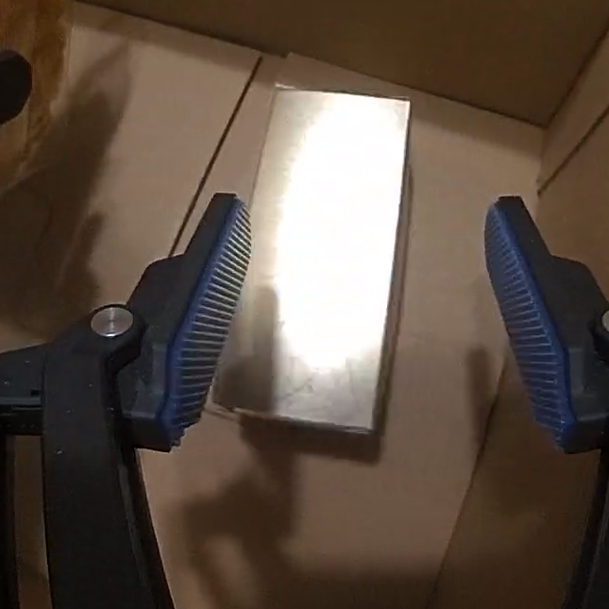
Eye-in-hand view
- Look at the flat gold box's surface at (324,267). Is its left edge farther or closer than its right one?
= farther
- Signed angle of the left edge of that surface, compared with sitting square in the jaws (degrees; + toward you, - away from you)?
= -5
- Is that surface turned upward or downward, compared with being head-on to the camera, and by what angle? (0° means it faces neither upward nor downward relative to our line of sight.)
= up by 14 degrees
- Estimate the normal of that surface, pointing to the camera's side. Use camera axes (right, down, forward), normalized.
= (-0.18, -0.18, -0.97)
